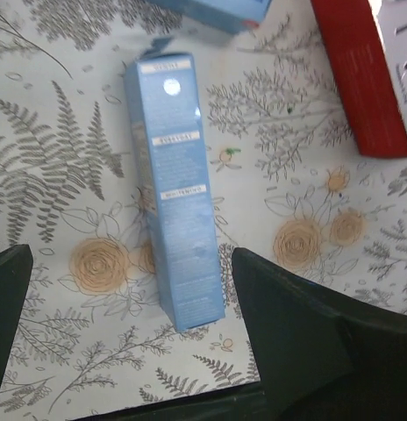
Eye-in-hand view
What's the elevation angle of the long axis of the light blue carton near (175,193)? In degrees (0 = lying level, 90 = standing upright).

0 degrees

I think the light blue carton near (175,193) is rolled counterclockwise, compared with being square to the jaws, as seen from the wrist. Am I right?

yep

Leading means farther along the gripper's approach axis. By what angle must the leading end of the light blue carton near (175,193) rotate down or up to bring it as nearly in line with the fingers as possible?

turn it 52 degrees down

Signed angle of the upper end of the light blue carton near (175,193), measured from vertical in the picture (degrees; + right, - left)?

-9

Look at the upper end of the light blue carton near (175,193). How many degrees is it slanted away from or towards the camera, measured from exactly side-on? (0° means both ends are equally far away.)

11 degrees towards the camera

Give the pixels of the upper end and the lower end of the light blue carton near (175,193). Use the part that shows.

(152,54) and (197,329)

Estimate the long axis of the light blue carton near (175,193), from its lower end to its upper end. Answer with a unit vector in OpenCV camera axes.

(-0.14, -0.96, -0.23)

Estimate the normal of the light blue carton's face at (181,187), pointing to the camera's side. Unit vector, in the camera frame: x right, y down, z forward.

(0.35, 0.17, -0.92)

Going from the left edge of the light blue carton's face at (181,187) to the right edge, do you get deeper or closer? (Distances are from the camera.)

deeper

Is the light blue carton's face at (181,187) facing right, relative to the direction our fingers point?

yep

